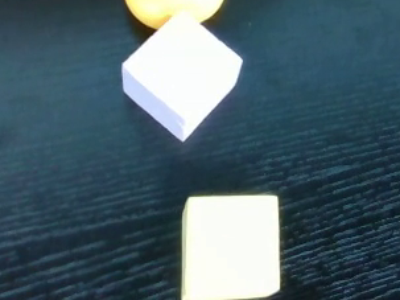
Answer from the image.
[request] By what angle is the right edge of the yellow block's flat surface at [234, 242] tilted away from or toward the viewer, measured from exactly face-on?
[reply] 4° away
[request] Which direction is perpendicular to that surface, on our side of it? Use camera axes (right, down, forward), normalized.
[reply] x=0.03, y=-0.22, z=-0.97
